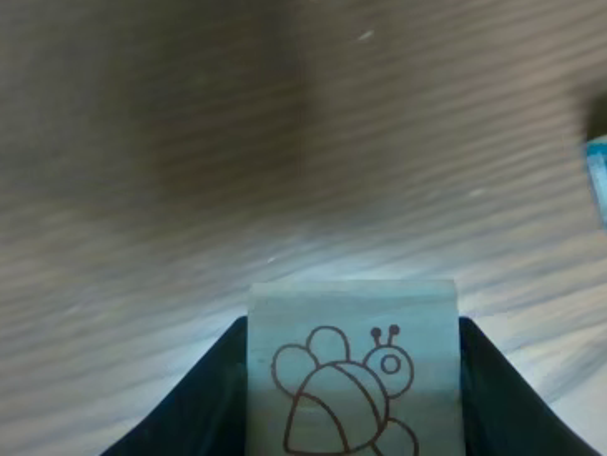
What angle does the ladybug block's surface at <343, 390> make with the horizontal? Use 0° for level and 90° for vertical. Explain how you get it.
Normal (right, down, forward): (-0.09, -0.12, -0.99)
Up: (0.05, 0.13, -0.99)
Result: 16 deg
